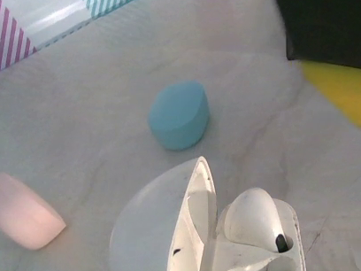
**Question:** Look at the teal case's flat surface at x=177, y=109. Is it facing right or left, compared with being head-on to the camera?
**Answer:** left

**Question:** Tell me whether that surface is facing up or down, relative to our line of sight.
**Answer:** up

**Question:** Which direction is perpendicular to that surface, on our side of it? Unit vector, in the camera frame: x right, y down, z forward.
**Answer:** [-0.30, -0.72, -0.63]

